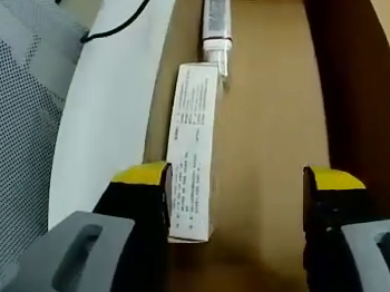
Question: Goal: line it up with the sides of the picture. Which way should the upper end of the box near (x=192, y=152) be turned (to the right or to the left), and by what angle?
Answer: Turn it 2 deg to the left

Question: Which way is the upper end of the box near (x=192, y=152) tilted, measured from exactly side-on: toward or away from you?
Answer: Away from me

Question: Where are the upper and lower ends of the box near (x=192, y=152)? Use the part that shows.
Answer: (x=197, y=63) and (x=190, y=241)

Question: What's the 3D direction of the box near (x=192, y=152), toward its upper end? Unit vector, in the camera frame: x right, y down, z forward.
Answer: [0.05, -0.98, 0.20]

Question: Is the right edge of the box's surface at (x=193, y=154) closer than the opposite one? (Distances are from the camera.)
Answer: Yep

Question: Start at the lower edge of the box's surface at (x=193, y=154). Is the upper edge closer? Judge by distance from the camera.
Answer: Nope

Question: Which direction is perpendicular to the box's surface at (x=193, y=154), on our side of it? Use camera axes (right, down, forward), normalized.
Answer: [-0.13, -0.20, -0.97]

